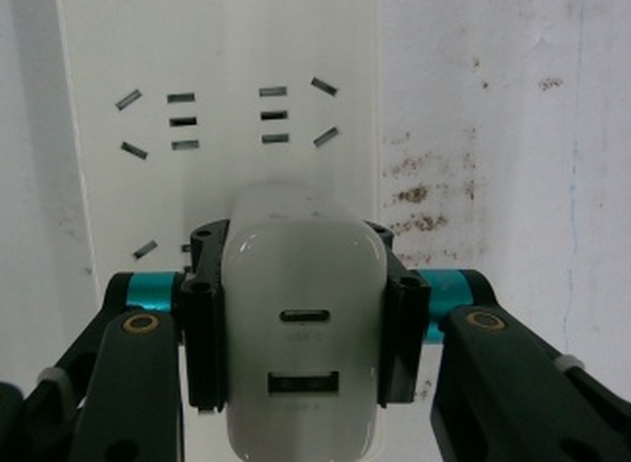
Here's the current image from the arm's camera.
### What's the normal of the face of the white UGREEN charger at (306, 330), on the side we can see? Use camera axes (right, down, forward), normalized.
[0.18, 0.17, -0.97]

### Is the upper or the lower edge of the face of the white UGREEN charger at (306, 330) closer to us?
upper

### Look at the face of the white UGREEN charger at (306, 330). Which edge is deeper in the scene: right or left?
right

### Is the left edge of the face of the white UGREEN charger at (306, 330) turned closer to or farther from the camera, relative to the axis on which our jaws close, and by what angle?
0°

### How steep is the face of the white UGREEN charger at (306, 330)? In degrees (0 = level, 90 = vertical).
1°

